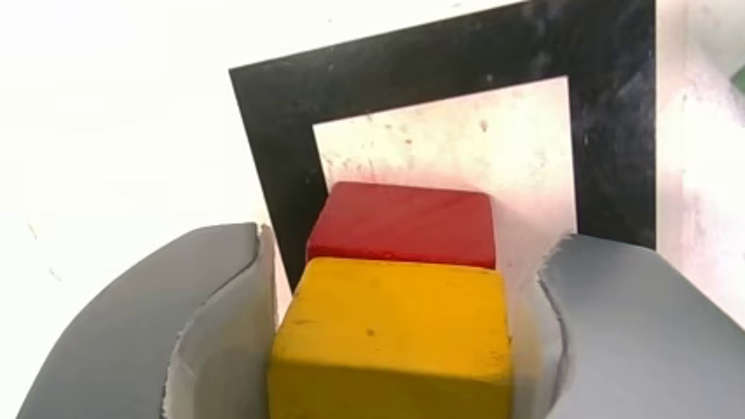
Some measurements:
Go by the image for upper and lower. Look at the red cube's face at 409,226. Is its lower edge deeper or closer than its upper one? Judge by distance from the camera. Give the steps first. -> Normal (right, down, forward): [0.04, -0.92, -0.38]
Result: closer
